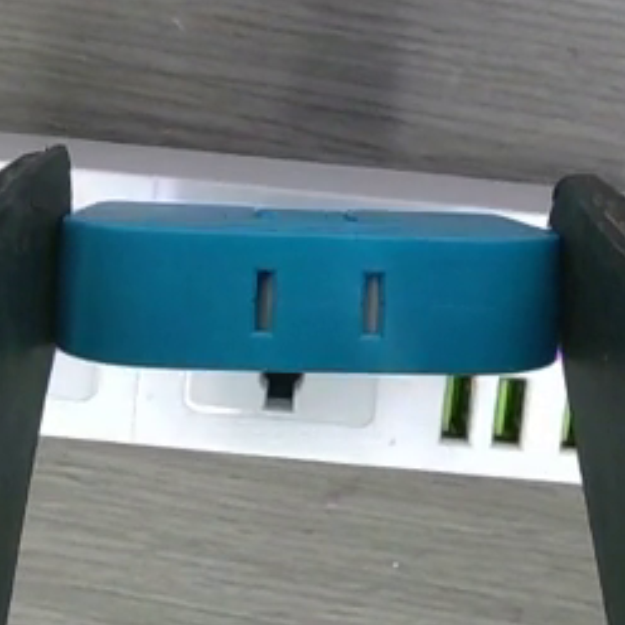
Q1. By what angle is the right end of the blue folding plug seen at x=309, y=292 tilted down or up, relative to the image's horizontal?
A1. 3 degrees down.

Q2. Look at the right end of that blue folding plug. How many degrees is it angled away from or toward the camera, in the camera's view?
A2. 4 degrees away from the camera.

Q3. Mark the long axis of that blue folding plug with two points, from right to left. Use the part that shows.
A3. x=558, y=305 and x=59, y=279

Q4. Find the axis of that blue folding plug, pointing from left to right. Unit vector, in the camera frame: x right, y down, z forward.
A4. (1.00, 0.05, 0.07)

